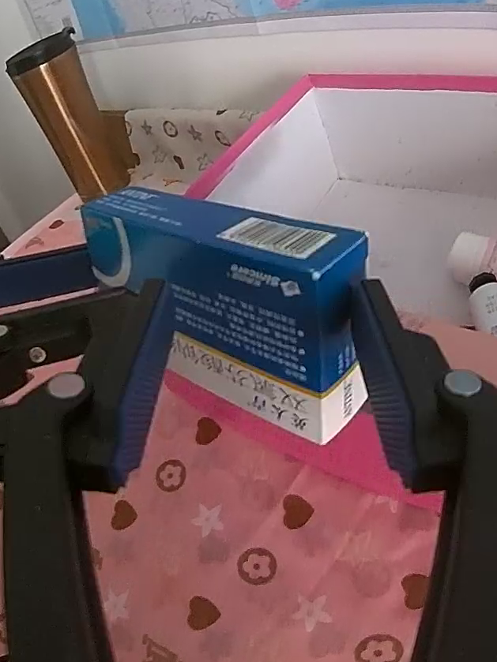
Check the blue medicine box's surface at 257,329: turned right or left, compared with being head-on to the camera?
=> Left
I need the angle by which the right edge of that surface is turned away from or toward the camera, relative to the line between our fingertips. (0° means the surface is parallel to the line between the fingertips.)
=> Toward by 38°
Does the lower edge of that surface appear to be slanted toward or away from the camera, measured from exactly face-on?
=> Away
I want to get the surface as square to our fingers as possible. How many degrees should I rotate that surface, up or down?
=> Turn it up by 5°
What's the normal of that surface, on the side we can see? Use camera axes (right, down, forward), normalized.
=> (-0.62, 0.50, -0.61)
